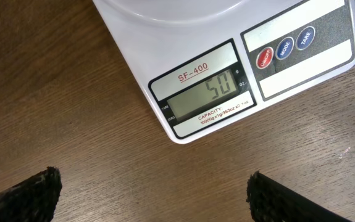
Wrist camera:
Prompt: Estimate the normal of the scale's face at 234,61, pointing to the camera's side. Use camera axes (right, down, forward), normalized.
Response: x=0.09, y=0.36, z=-0.93

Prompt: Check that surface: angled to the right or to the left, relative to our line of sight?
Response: right

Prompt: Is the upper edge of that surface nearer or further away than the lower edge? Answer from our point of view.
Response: nearer

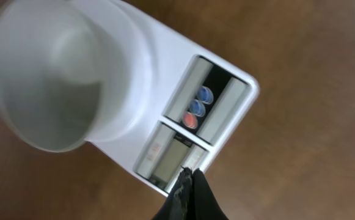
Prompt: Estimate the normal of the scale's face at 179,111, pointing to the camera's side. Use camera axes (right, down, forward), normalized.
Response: x=-0.31, y=0.19, z=-0.93

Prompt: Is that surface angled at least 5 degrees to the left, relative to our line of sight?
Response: yes

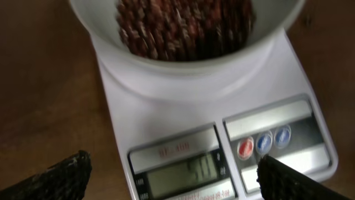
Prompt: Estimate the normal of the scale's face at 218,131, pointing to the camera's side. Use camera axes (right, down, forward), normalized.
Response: x=-0.01, y=-0.11, z=-0.99

